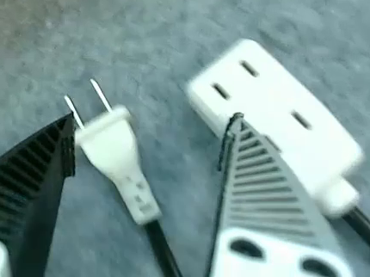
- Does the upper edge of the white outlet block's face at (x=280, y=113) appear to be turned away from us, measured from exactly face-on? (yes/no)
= Yes.
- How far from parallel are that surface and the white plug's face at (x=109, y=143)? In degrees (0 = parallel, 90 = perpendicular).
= 12 degrees.
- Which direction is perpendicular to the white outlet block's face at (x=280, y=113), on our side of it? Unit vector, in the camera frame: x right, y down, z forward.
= [-0.03, -0.19, -0.98]
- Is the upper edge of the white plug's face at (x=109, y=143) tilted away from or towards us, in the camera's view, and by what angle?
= 7 degrees away from us.
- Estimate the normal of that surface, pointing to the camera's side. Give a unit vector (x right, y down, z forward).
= [0.17, -0.13, -0.98]
